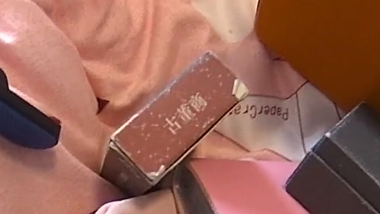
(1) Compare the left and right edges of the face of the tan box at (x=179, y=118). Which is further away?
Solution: right
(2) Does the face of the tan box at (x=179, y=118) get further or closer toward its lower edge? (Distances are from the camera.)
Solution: closer
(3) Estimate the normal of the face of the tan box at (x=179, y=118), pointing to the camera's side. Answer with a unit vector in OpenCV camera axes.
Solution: [0.22, -0.34, -0.91]
